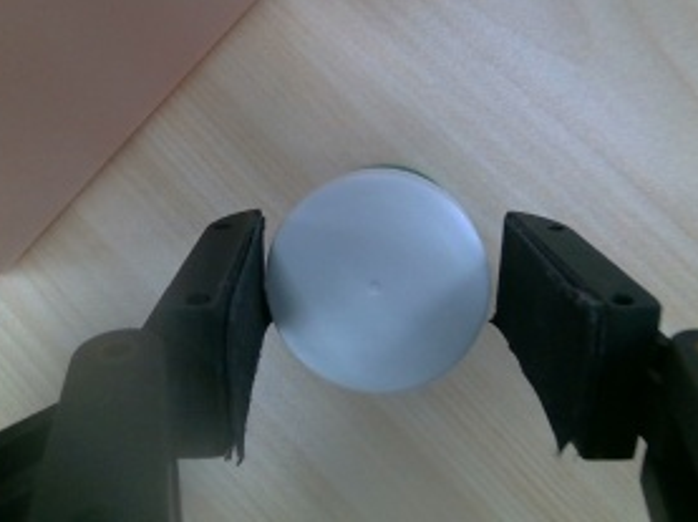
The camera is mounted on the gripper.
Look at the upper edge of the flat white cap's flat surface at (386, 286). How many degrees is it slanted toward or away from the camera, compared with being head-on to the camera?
Toward by 13°
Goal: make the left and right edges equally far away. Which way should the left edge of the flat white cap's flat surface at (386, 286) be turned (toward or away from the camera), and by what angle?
Turn it toward the camera by 1°
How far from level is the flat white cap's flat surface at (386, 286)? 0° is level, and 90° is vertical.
2°
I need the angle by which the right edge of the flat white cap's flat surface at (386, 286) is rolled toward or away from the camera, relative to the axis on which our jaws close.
Toward by 7°
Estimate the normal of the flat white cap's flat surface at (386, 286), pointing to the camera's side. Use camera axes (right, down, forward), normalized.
x=-0.08, y=0.18, z=-0.98
